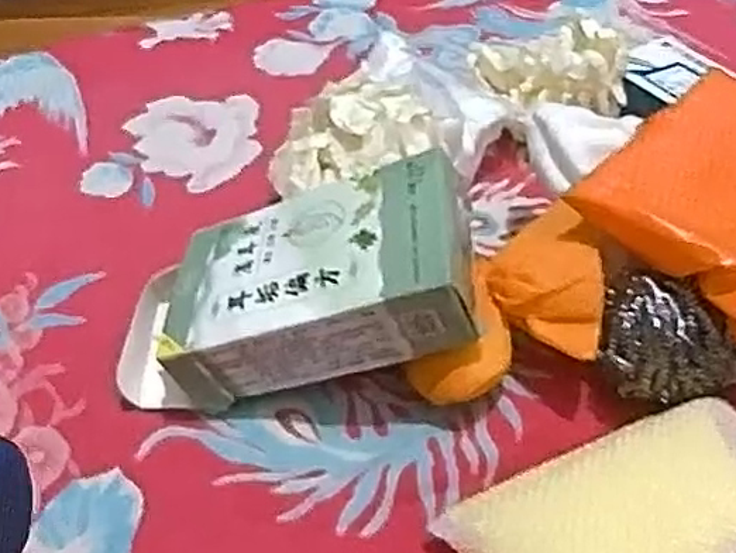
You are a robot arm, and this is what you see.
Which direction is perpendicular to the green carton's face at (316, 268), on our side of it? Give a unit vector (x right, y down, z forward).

x=-0.38, y=-0.66, z=-0.65

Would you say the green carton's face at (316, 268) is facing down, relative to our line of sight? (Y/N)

N

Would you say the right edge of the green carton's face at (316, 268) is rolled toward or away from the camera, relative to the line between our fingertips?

toward

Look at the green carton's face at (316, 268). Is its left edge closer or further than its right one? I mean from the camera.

further

